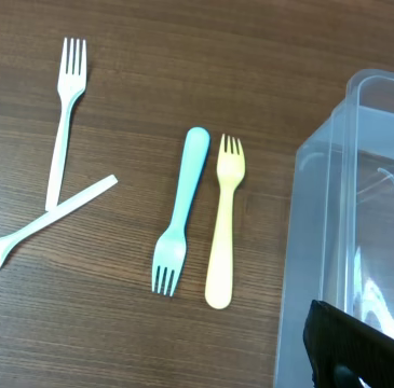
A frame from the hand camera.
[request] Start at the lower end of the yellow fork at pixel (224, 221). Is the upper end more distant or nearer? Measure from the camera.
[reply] More distant.
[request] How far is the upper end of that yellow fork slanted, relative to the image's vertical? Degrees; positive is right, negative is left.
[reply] 5
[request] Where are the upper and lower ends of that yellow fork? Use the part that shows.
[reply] (232, 135) and (216, 308)
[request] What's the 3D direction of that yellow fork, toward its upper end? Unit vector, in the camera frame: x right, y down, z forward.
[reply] x=0.11, y=-0.94, z=0.33
